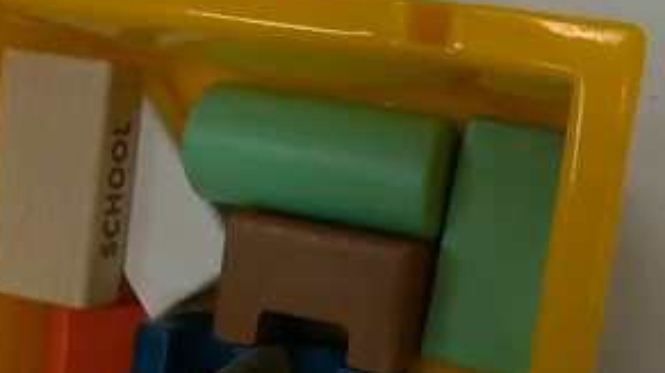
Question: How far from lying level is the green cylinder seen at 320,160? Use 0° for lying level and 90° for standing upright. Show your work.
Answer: Ends: right 450,181; left 183,139
Axis, left to right (right, down, forward): x=0.90, y=0.14, z=-0.41
Up: x=-0.36, y=-0.02, z=-0.93
Result: 3 degrees

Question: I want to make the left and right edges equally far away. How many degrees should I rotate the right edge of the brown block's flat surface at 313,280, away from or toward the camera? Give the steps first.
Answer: Normal (right, down, forward): x=-0.42, y=0.04, z=-0.91
Result: turn it away from the camera by 26 degrees

